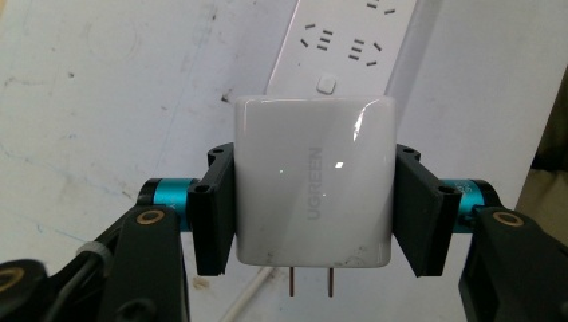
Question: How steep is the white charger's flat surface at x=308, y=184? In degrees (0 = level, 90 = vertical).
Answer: 7 degrees

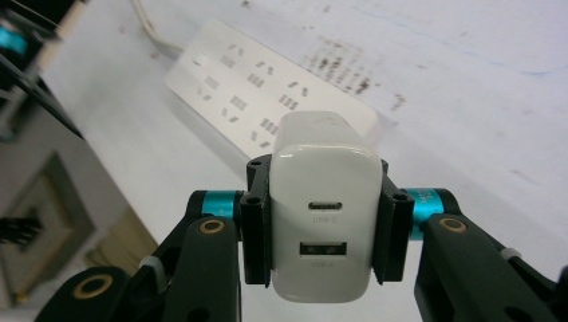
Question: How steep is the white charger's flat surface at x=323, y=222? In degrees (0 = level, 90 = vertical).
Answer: 39 degrees

